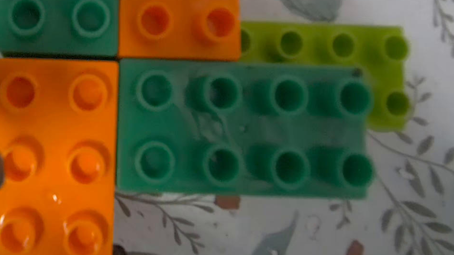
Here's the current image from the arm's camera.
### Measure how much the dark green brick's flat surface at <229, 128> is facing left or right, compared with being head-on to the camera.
right by 29 degrees

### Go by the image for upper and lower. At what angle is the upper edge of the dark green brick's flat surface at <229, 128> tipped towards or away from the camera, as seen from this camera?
towards the camera by 6 degrees

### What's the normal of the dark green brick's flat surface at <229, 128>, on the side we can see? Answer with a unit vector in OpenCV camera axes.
x=0.48, y=0.09, z=-0.87

